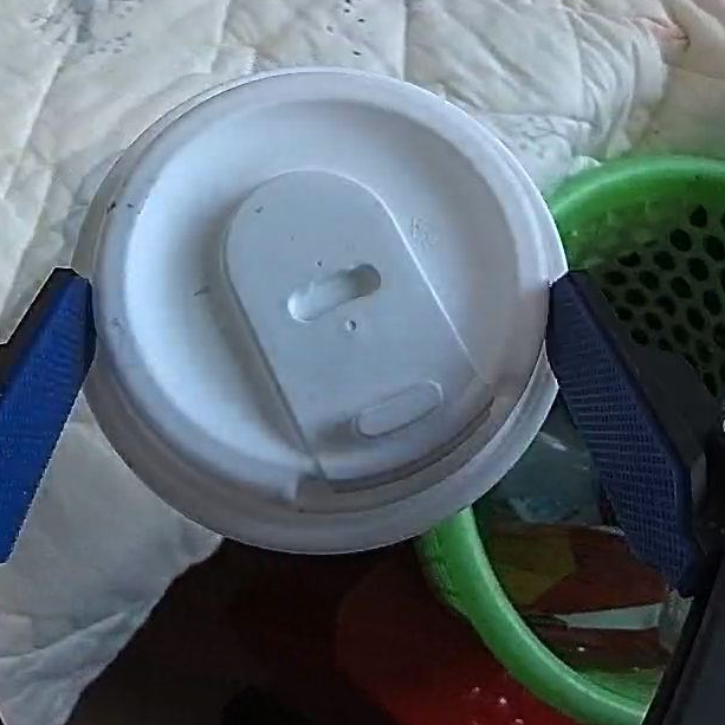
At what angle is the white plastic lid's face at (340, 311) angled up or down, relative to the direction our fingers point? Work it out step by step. Normal (right, down, forward): [0.08, -0.11, -0.99]
Fingers: [-0.06, -0.60, 0.80]
Result: up by 43 deg
